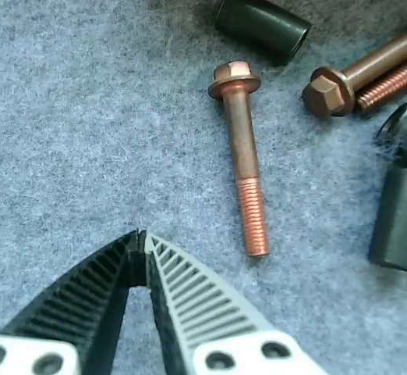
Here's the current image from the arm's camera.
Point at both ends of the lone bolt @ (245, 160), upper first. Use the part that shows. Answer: (231, 62) and (259, 256)
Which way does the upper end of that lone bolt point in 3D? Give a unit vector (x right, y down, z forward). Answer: x=-0.13, y=-0.99, z=0.10
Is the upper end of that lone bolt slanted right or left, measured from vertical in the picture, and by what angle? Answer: 8 degrees left
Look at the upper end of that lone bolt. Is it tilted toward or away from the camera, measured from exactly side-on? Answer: Away
